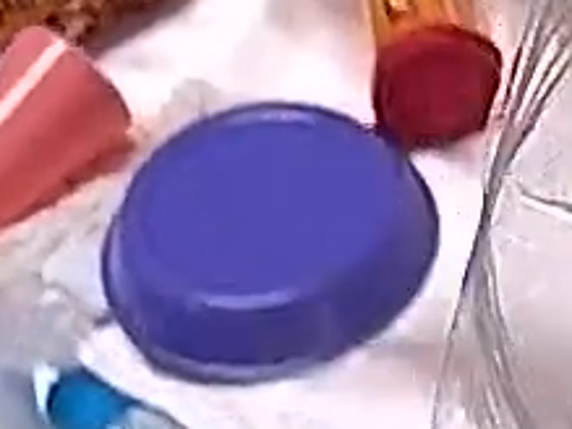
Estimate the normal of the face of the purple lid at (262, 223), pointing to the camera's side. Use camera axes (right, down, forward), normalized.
(-0.18, -0.66, -0.73)
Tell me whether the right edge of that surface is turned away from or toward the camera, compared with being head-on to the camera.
Toward.
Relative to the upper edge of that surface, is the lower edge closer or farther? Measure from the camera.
Closer.
